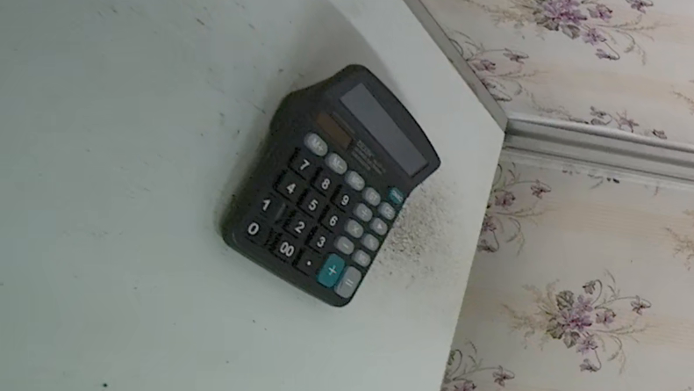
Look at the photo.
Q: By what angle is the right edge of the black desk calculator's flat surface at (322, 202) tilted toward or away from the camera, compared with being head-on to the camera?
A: Away by 48°
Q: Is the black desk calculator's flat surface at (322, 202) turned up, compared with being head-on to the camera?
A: No
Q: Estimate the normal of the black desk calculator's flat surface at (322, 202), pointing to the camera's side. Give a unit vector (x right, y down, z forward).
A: (0.74, 0.20, -0.64)
